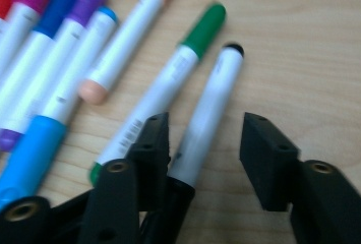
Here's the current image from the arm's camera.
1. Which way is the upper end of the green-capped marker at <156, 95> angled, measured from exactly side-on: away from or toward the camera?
away
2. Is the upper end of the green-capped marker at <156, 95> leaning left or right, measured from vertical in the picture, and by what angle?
right by 37°
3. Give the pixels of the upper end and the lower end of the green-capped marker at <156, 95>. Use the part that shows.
<224, 7> and <91, 182>
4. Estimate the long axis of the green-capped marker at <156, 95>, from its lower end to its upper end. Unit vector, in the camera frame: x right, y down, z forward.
[0.53, -0.79, 0.32]
